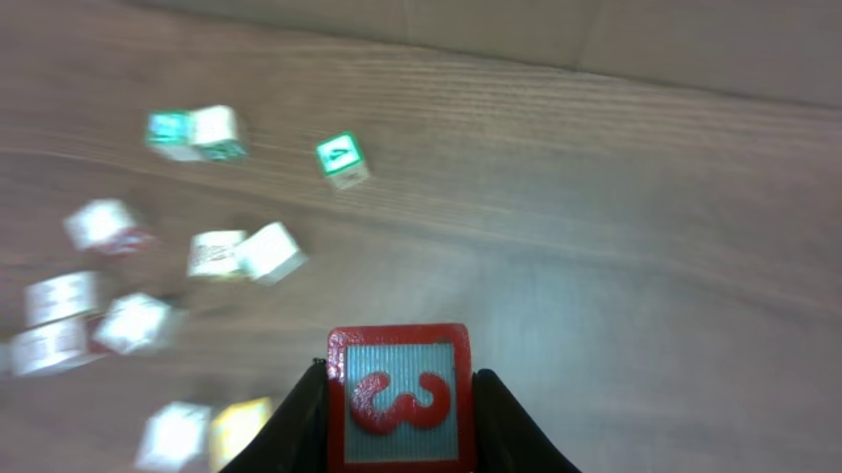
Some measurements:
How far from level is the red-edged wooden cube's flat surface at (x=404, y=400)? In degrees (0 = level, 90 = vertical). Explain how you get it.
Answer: Normal (right, down, forward): x=0.00, y=-0.36, z=-0.93
Up: x=-0.08, y=-0.27, z=-0.96
Result: 7°
